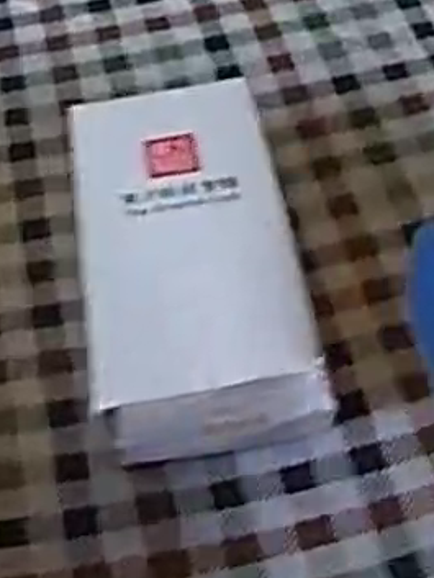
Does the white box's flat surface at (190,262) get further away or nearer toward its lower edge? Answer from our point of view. nearer
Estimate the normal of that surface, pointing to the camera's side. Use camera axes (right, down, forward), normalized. [-0.02, -0.55, -0.84]
